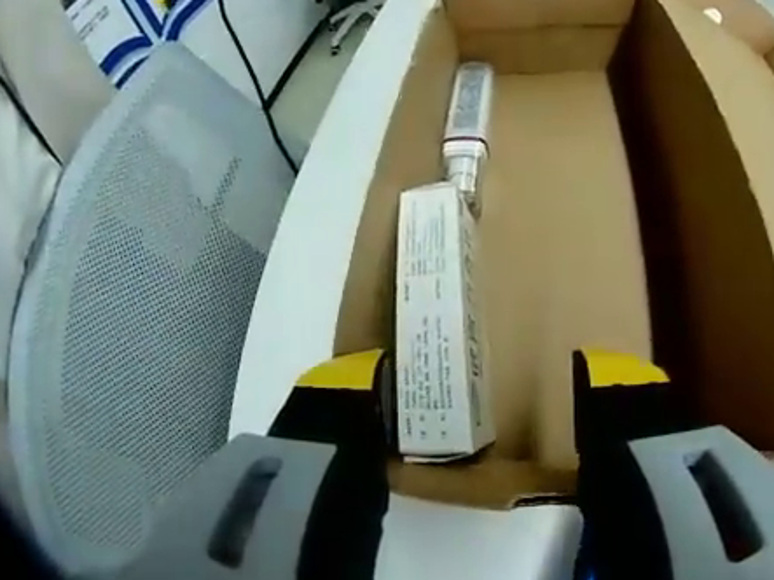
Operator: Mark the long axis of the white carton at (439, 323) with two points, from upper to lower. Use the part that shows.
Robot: (432, 184) and (451, 460)
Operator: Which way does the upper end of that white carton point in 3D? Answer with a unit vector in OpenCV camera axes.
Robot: x=0.01, y=-0.95, z=0.30
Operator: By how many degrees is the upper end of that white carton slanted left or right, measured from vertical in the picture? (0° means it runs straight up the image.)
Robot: 4 degrees left
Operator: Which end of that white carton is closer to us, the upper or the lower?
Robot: Lower
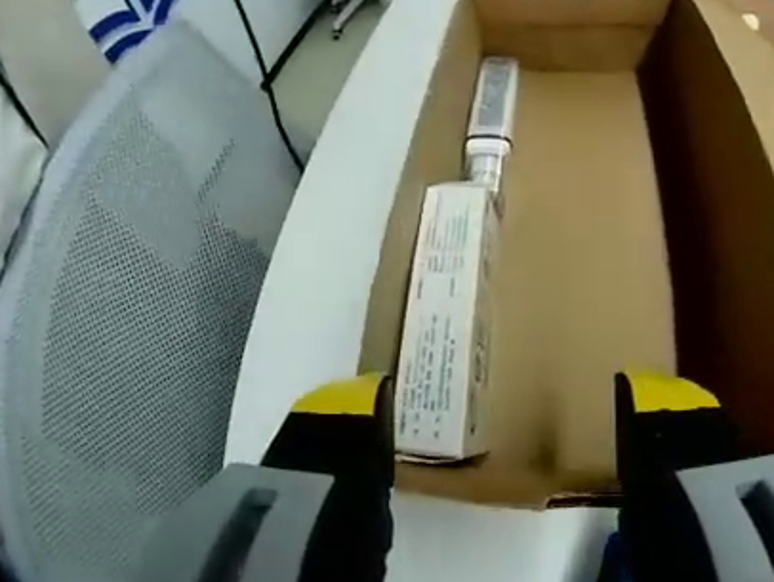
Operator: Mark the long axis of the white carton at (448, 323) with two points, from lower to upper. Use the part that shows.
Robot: (435, 463) and (464, 182)
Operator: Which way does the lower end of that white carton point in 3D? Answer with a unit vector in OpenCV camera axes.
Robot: x=-0.17, y=0.94, z=-0.29
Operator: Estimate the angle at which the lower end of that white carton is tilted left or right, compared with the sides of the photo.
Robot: 6 degrees left
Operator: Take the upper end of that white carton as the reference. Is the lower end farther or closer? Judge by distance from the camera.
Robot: Closer
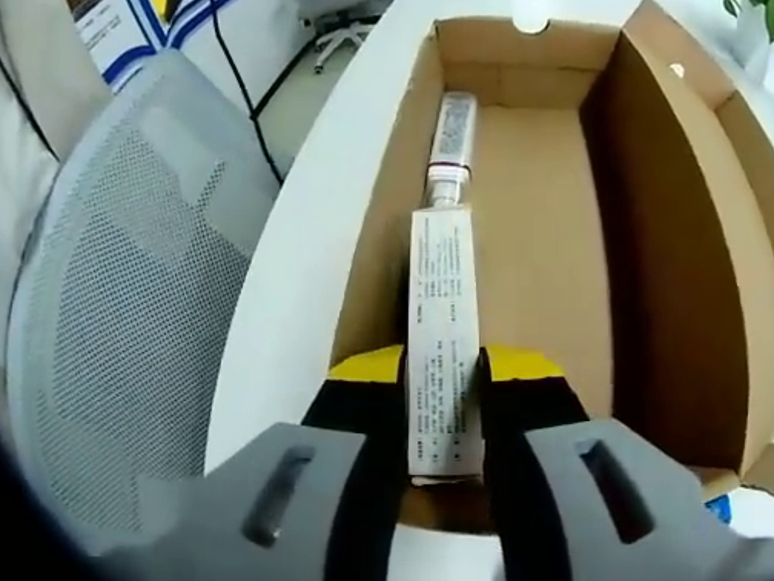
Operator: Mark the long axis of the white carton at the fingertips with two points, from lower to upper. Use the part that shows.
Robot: (443, 483) and (440, 206)
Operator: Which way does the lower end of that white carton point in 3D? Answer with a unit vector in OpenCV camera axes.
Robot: x=-0.07, y=0.93, z=-0.37
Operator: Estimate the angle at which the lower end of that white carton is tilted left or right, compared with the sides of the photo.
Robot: 1 degree right
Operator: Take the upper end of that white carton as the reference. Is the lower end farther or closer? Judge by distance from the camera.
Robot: Closer
